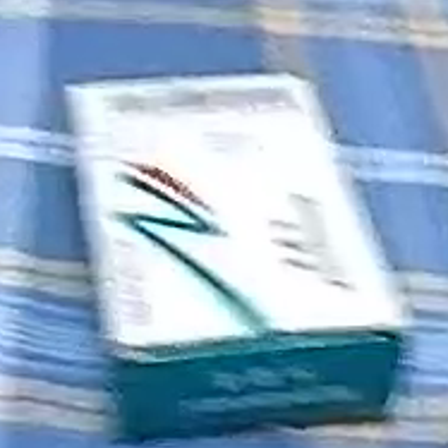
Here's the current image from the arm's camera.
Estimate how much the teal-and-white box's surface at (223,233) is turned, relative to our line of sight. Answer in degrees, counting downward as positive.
-56
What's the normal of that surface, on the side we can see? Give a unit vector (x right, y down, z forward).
x=0.05, y=-0.83, z=-0.55
